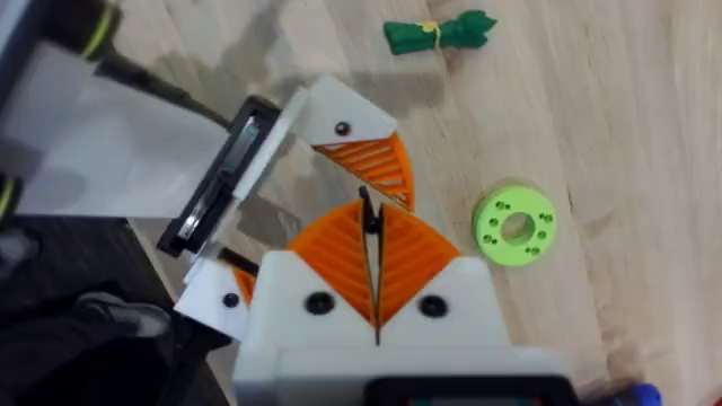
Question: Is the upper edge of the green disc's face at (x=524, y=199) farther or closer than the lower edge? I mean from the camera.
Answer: Closer

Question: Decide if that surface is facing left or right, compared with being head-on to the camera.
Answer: Right

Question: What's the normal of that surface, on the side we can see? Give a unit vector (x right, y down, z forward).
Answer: [0.08, 0.24, -0.97]

